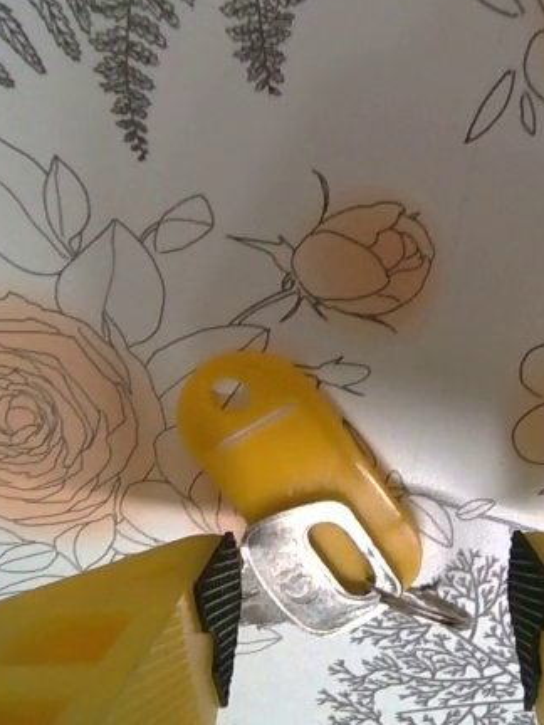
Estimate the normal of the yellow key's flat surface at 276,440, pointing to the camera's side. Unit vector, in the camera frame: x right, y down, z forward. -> [-0.17, 0.32, -0.93]
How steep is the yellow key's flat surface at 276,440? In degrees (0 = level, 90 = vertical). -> 4°
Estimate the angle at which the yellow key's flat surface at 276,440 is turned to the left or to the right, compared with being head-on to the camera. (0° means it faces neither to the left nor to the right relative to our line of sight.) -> left by 10°
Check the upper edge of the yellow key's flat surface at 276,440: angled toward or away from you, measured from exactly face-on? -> toward
